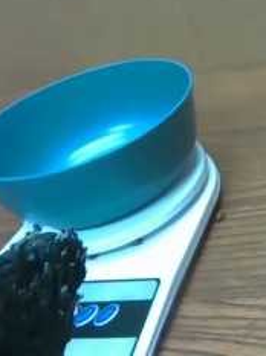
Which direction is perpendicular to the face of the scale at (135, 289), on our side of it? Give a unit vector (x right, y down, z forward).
(-0.37, -0.73, -0.57)
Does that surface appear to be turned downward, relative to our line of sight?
No
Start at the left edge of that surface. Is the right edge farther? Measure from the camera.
No
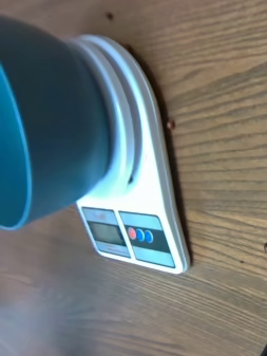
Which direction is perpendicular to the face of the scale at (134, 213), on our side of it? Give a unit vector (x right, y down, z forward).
(-0.83, 0.28, -0.48)
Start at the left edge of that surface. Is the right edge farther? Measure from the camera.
No
